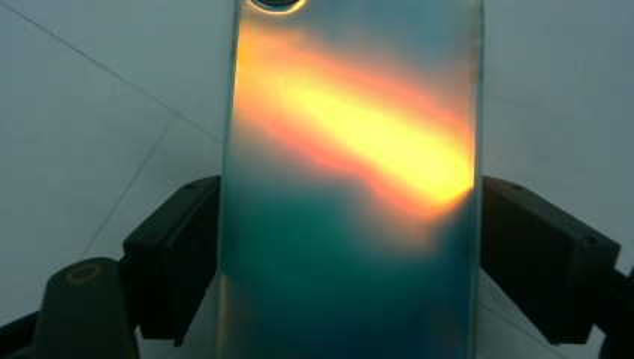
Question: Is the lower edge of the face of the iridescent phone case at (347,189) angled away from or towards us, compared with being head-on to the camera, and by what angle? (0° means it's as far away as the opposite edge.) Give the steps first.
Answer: Normal (right, down, forward): x=-0.01, y=-0.07, z=-1.00
Result: 2 degrees towards

